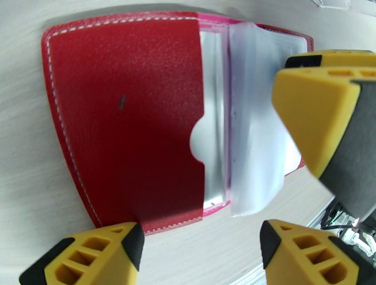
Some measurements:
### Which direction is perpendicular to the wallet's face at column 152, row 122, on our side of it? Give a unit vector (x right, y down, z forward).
x=0.44, y=0.34, z=-0.83

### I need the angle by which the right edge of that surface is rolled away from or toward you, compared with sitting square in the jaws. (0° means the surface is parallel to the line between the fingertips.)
Away by 27 degrees

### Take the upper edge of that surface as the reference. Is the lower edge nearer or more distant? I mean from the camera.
More distant

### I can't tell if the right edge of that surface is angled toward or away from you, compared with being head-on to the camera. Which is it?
Away

